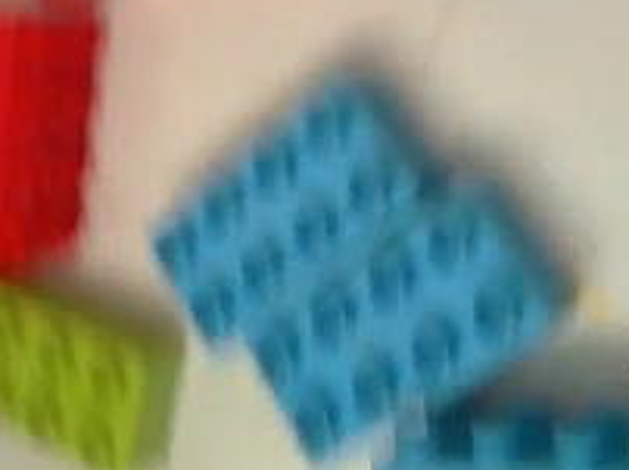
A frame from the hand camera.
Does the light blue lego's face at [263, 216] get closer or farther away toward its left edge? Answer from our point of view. Farther away.
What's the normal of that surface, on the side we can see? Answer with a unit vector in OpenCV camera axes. [-0.47, 0.14, -0.87]
